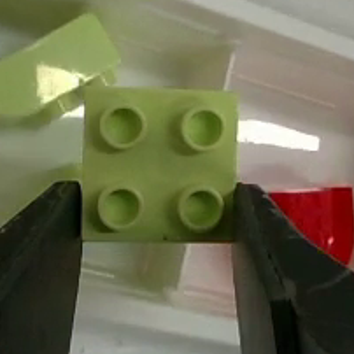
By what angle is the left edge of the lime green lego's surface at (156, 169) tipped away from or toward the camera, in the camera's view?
0°
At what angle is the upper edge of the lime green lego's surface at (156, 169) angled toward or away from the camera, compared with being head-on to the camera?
0°
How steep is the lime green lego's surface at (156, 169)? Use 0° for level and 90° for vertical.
16°
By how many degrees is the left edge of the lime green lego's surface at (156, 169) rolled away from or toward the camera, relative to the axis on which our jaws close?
4° toward
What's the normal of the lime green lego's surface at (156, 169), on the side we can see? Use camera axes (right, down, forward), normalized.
[0.04, 0.02, -1.00]
